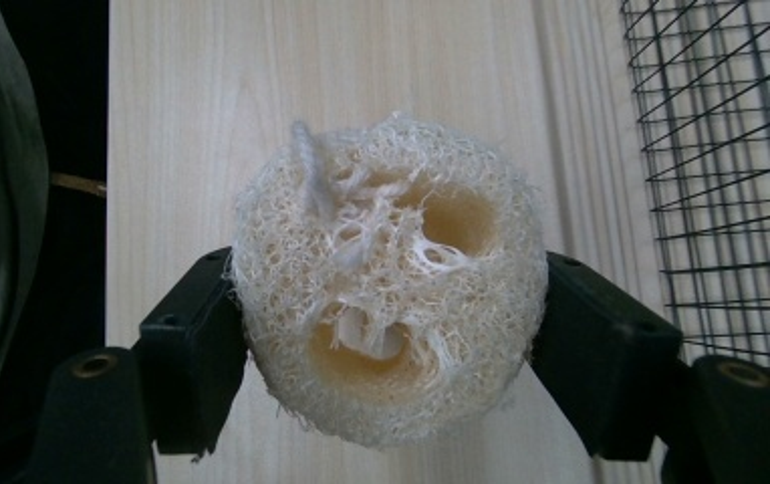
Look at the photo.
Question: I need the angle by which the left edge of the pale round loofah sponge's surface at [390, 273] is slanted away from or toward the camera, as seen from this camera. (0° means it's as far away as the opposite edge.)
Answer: 6° toward

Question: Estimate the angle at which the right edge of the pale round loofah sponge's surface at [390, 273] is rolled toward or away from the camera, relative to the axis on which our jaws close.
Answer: 1° toward

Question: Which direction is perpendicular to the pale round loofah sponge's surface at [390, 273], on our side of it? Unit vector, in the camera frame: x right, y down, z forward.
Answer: [0.09, -0.03, -1.00]

